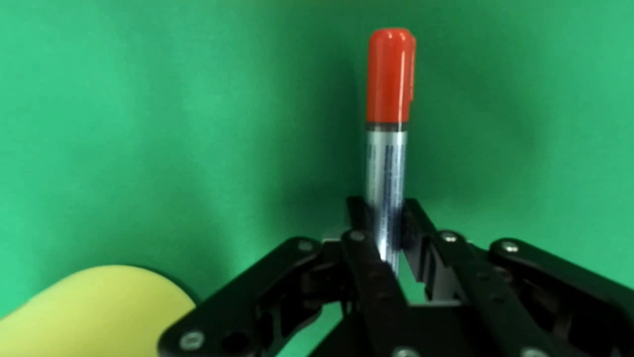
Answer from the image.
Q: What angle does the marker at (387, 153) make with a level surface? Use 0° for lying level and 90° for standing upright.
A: 3 deg
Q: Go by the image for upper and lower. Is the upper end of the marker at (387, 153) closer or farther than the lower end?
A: Closer
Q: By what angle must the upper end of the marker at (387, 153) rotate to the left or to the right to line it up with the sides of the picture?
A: Turn it left by 2 deg
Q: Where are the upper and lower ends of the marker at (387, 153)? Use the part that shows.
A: (392, 28) and (382, 272)
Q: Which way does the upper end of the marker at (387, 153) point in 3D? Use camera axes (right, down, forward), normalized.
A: x=0.00, y=-0.97, z=-0.22
